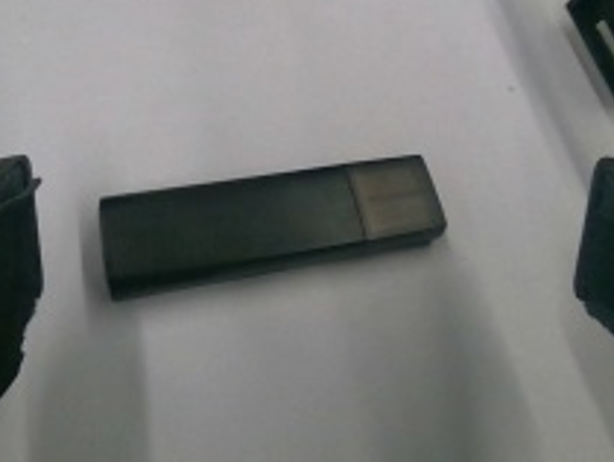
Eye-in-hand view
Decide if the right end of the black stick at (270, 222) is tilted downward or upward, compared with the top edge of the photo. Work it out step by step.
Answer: Ends: right (440, 193); left (101, 251)
Result: up
